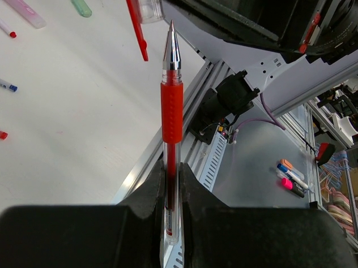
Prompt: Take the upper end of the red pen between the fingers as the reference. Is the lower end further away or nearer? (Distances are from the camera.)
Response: Further away

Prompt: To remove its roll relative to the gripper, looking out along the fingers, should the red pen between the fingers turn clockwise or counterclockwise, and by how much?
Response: 0 degrees

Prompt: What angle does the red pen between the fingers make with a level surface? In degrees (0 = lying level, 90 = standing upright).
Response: 44 degrees

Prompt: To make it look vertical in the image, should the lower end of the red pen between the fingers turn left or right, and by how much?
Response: 0 degrees

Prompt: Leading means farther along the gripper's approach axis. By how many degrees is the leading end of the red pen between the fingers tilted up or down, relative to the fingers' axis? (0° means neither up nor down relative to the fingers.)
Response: 65 degrees up

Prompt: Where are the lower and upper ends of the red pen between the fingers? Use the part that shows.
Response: (x=172, y=244) and (x=171, y=21)

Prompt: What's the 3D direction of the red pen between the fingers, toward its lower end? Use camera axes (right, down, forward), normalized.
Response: [-0.01, 0.91, 0.41]

